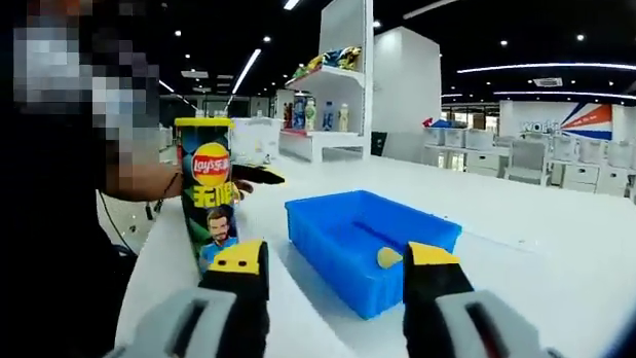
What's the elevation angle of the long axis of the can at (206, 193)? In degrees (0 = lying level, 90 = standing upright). 87 degrees
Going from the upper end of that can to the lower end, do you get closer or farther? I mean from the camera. Farther
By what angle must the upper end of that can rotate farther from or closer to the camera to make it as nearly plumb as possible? Turn it 1 degree farther from the camera
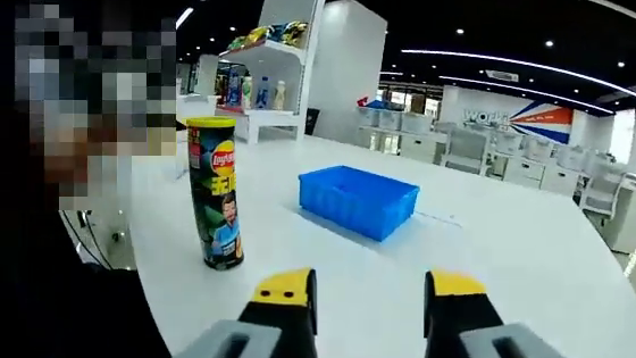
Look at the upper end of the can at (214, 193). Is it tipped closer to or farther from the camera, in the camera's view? Closer
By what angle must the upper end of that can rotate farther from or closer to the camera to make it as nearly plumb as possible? Turn it 1 degree farther from the camera
